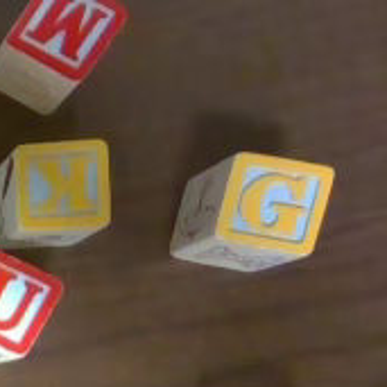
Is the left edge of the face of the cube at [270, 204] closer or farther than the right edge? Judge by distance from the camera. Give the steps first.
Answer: Normal (right, down, forward): x=0.46, y=-0.22, z=-0.86
Result: closer
